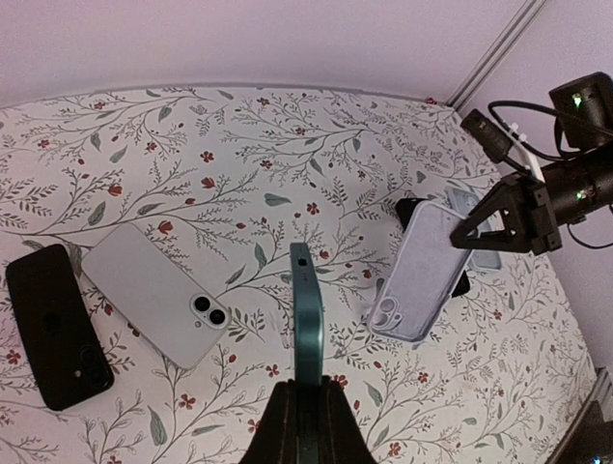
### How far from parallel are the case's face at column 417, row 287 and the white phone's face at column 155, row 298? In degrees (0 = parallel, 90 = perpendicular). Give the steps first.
Normal (right, down, forward): x=0.03, y=0.23, z=-0.97
Other normal: x=0.33, y=-0.48, z=-0.81
Result: 46 degrees

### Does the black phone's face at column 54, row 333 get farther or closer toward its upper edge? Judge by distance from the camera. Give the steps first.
Normal (right, down, forward): x=0.35, y=-0.48, z=-0.80
Result: Farther

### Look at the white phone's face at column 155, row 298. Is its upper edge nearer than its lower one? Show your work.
Normal (right, down, forward): x=0.33, y=-0.48, z=-0.81
Result: No

